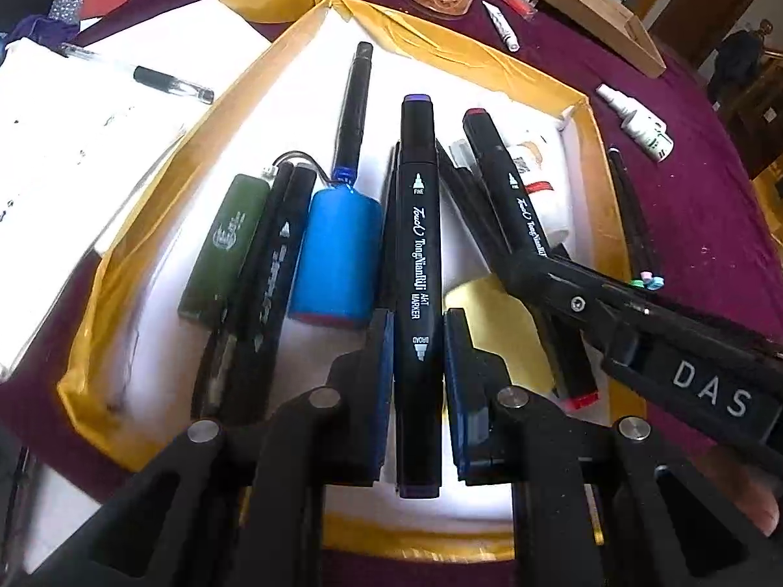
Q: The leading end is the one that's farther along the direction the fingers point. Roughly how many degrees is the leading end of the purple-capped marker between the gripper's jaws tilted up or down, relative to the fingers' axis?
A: 50 degrees up
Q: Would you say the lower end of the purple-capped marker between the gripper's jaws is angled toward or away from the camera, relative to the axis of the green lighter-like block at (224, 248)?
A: away from the camera
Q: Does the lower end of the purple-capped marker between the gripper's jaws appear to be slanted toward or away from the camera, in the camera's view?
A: toward the camera
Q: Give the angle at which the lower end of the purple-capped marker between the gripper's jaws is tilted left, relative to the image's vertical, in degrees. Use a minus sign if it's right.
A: 0
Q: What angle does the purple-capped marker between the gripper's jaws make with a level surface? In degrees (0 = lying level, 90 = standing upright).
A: 10 degrees
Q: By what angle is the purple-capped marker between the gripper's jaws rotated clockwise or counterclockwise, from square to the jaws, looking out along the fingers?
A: 0 degrees
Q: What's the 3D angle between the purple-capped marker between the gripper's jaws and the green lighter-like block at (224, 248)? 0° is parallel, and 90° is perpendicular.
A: 14 degrees
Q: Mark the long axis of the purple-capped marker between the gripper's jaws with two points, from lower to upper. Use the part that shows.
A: (418, 499) and (418, 95)
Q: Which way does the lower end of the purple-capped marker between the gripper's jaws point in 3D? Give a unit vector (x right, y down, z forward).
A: (-0.02, 0.97, -0.25)
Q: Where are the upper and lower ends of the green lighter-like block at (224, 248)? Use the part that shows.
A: (256, 174) and (197, 322)
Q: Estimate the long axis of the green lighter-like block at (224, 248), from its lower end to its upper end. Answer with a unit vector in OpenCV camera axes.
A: (0.13, -0.89, 0.45)
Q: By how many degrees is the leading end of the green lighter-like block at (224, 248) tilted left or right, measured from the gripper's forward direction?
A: 7 degrees right
